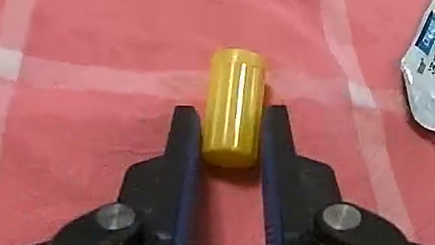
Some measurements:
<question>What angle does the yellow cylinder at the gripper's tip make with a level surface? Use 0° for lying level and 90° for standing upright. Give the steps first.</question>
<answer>Ends: lower <224, 167>; upper <243, 49>
Axis, upper to lower (right, down, forward): x=-0.16, y=0.92, z=-0.36
Up: x=0.20, y=-0.50, z=-0.84
Result: 11°</answer>
